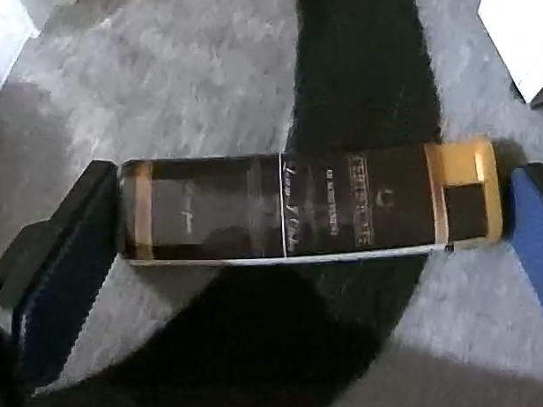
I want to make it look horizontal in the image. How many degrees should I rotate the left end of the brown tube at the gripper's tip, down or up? Turn it 5° up.
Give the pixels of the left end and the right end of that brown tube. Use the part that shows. (x=122, y=219) and (x=500, y=185)
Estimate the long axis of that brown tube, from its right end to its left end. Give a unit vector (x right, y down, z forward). [-0.99, 0.08, 0.09]
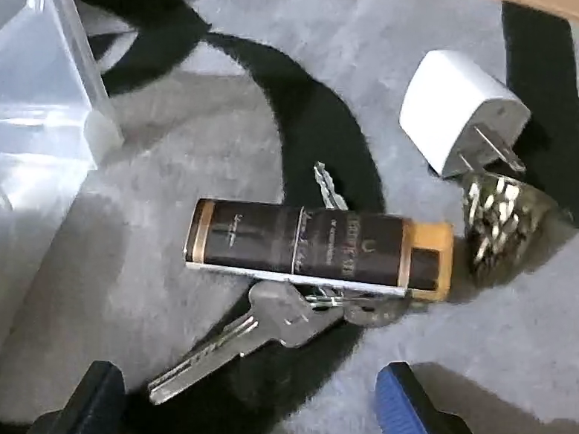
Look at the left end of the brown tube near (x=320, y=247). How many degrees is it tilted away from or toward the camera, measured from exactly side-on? 7° away from the camera.
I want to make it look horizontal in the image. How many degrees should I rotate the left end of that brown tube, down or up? Turn it 6° down.
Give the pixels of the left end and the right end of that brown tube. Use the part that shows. (x=186, y=234) and (x=453, y=261)
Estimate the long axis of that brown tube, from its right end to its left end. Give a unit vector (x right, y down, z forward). [-0.98, -0.08, 0.18]
